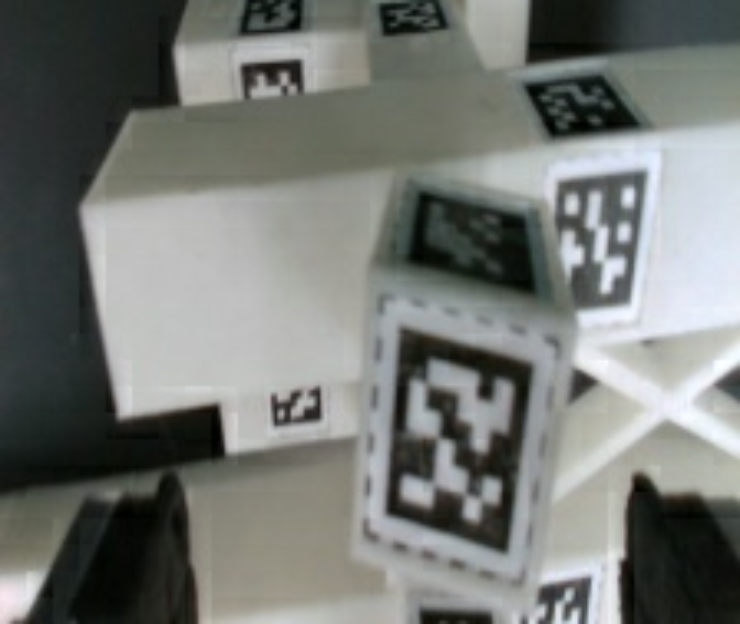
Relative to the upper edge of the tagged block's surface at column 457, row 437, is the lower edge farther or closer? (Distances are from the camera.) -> farther
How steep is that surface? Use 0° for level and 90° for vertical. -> 16 degrees
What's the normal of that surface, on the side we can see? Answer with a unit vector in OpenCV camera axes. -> (-0.20, 0.40, -0.89)
